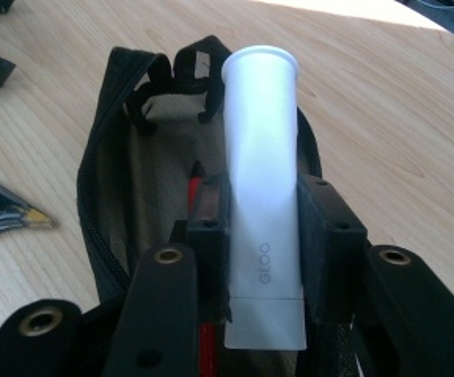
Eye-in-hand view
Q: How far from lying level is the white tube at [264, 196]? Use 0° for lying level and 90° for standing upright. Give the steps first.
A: Ends: upper [260, 46]; lower [268, 349]
Axis, lower to upper (right, down, forward): (0.01, -0.96, 0.28)
Up: (0.11, -0.54, -0.84)
Result: 16°
